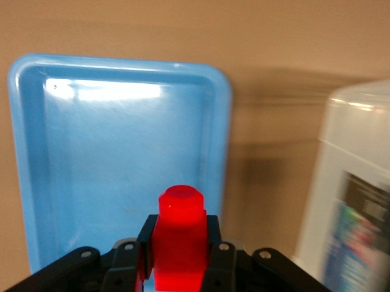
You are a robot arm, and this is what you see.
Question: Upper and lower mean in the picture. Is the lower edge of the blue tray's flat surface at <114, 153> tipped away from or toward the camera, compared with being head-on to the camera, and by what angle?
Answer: away by 16°

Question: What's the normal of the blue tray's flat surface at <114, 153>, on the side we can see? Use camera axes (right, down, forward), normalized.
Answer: (0.02, 0.23, -0.97)

